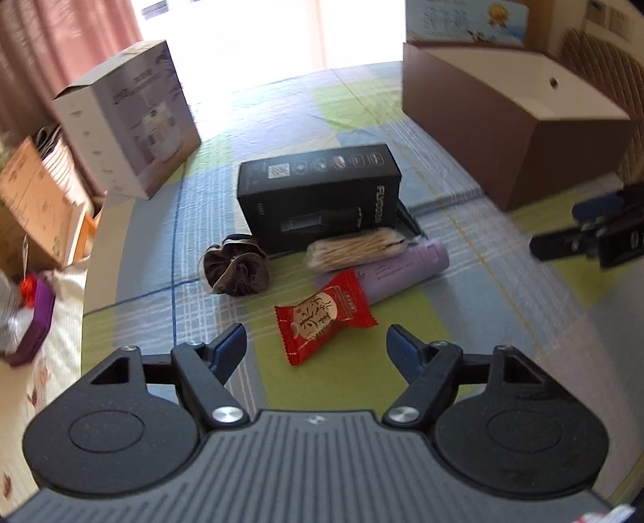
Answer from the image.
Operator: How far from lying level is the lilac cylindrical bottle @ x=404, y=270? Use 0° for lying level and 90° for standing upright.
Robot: 11 degrees.
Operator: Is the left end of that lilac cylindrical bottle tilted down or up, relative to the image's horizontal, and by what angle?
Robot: 26 degrees down.
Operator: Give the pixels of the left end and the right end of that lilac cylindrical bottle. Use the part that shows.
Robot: x=361, y=289 and x=445, y=249
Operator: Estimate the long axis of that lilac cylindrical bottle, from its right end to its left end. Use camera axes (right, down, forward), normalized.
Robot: [-0.91, 0.41, 0.04]
